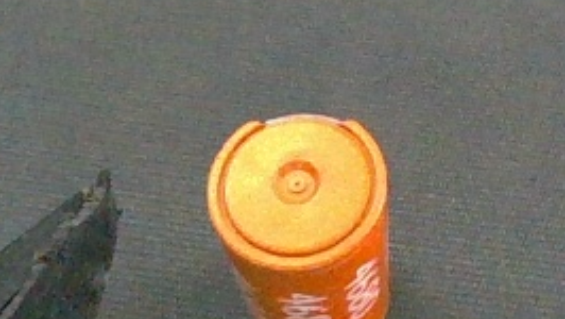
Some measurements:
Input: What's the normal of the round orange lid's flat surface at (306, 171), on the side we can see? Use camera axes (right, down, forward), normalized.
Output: [-0.10, -0.53, -0.84]
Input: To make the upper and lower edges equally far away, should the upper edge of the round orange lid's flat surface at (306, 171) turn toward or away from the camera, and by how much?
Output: Turn it toward the camera by 32°.
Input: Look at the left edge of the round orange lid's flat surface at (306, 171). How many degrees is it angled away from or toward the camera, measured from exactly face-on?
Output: Away from the camera by 5°.
